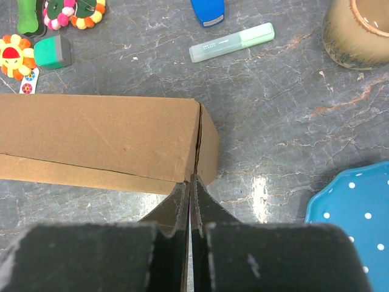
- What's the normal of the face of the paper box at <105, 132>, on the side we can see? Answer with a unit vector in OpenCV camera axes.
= [-0.12, -0.42, -0.90]
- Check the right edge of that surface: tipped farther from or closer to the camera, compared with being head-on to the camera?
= Closer to the camera.
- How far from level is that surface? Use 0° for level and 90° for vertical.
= 21°.
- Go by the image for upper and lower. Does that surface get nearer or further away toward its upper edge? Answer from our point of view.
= Further away.
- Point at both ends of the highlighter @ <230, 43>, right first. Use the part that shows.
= <274, 30> and <190, 56>
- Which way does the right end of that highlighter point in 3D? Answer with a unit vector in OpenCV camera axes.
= [0.96, -0.23, -0.18]
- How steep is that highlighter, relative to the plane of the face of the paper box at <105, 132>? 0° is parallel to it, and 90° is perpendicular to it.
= 8°.
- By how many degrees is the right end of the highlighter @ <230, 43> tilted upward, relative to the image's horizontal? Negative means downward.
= 17
